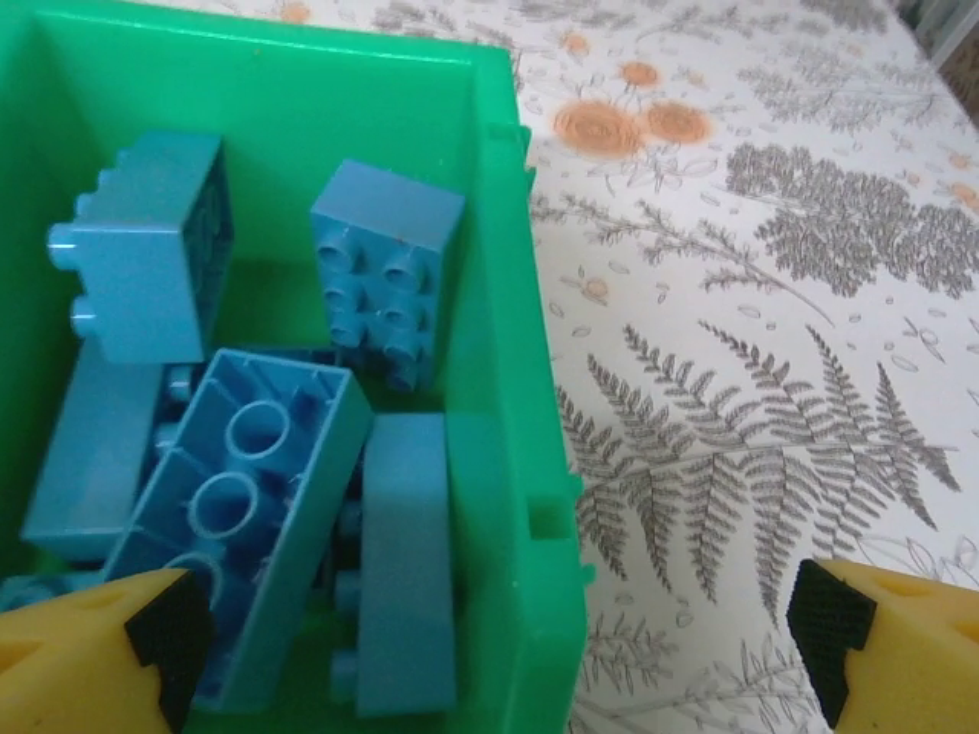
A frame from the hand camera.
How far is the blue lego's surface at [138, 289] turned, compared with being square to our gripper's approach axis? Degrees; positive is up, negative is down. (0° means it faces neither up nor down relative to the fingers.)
-17
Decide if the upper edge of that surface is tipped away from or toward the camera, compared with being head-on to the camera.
Toward the camera
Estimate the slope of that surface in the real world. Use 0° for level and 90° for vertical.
73°
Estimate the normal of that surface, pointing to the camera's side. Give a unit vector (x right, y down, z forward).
(0.22, 0.65, -0.72)
